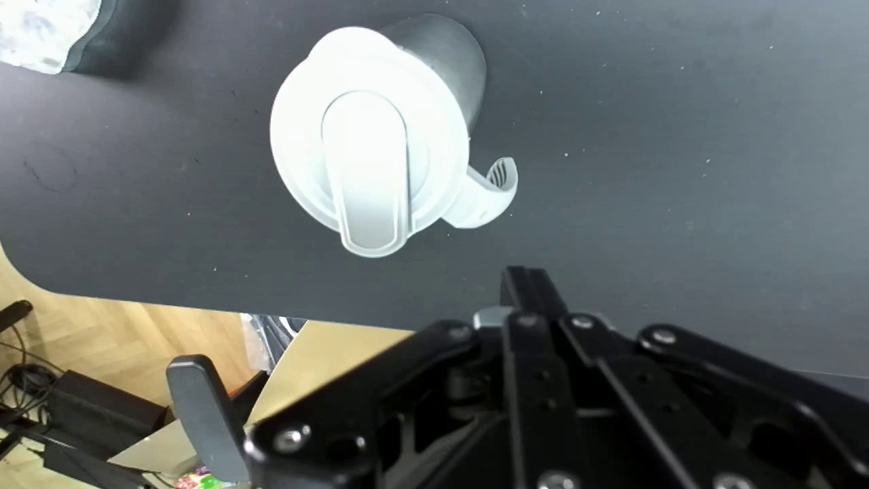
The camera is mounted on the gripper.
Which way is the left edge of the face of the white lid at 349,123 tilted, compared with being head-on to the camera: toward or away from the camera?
Away.

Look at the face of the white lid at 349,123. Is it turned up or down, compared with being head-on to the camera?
Down.

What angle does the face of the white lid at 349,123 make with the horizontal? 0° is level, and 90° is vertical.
8 degrees.

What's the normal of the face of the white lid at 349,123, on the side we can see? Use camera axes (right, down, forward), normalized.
x=-0.23, y=0.36, z=-0.90

